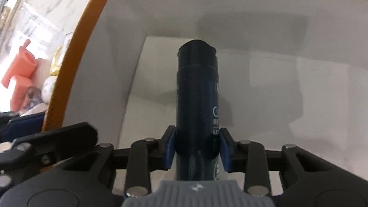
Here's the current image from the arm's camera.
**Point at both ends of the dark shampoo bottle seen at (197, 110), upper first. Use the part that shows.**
(196, 39) and (198, 180)

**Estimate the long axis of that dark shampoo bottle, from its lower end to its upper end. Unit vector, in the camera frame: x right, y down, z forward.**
(0.01, -0.95, 0.32)

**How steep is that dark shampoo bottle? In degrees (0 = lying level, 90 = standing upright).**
5°

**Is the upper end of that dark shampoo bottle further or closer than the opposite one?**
Further

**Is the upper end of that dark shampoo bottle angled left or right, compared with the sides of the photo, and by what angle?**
1° left

